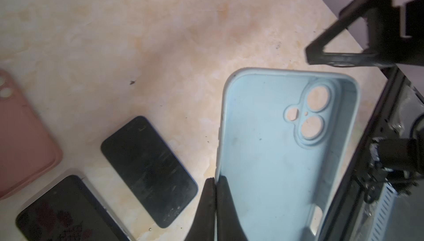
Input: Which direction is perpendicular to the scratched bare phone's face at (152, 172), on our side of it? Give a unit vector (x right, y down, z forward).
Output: [0.26, -0.12, -0.96]
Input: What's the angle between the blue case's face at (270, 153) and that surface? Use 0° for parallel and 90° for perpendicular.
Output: 24°.
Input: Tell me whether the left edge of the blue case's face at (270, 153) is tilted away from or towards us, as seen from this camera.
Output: Towards.
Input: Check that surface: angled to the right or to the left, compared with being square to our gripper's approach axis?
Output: Right.
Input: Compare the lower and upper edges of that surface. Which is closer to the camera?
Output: The upper edge.
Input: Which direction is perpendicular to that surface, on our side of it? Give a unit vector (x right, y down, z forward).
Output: [0.22, 0.29, -0.93]
